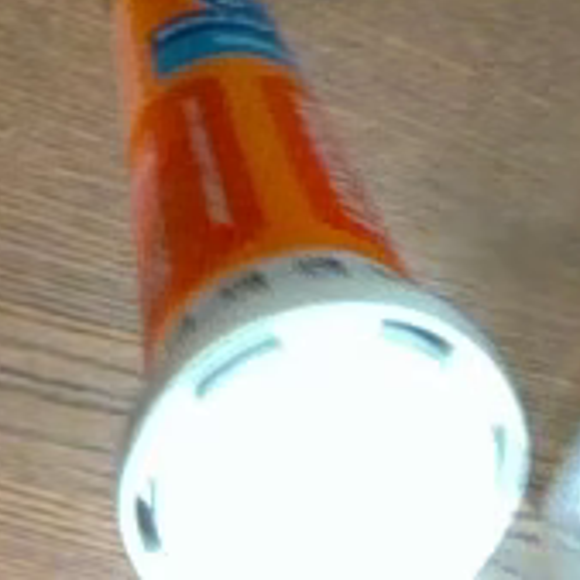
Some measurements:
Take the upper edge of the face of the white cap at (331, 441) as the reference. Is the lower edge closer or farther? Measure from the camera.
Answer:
farther
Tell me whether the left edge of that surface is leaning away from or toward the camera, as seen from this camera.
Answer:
toward the camera
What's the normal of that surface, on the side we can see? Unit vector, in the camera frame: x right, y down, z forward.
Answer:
[0.15, 0.46, -0.87]
